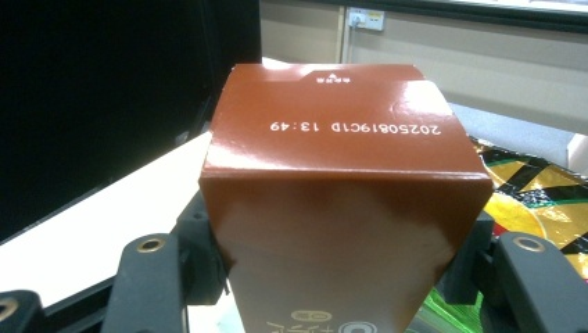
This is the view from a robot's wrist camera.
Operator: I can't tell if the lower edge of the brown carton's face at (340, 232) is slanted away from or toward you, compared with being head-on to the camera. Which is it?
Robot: Away
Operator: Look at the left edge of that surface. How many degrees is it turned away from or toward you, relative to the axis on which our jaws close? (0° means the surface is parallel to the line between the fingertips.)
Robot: 1 degree away
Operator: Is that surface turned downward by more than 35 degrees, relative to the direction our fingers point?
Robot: No
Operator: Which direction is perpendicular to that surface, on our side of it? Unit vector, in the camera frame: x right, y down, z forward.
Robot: [-0.02, 0.64, -0.77]
